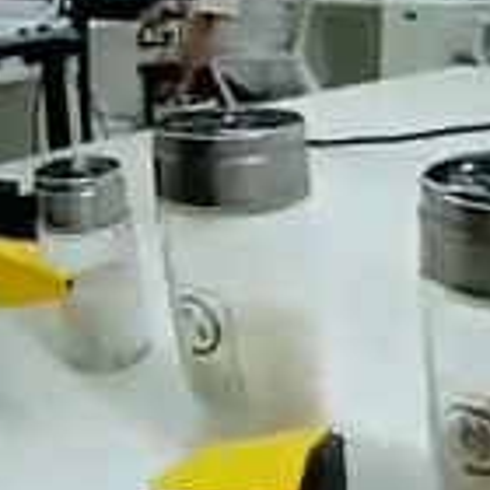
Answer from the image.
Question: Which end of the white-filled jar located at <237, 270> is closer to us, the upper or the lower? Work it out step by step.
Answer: Ends: upper <222, 107>; lower <263, 431>
Axis, lower to upper (right, down, forward): x=-0.09, y=-0.94, z=-0.32
Result: upper

